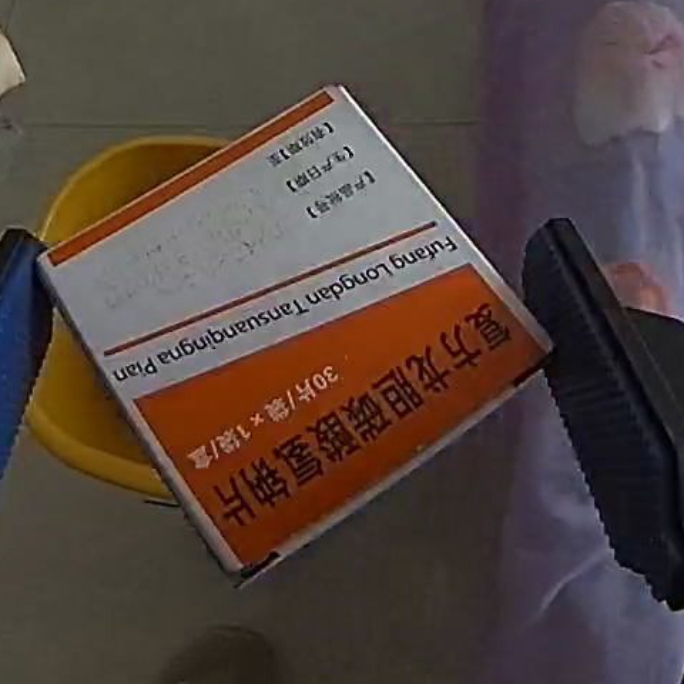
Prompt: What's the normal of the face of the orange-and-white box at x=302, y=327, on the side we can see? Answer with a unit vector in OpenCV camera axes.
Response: [-0.04, -0.29, -0.96]

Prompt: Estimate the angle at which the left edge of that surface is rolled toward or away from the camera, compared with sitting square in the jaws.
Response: 5° away

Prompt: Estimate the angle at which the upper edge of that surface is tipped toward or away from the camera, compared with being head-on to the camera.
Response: 18° away

